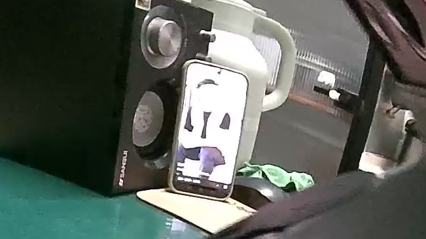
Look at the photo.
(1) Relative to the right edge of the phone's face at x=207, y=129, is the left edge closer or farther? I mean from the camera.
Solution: closer
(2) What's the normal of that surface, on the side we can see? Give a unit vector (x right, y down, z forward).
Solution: x=0.39, y=0.10, z=-0.91
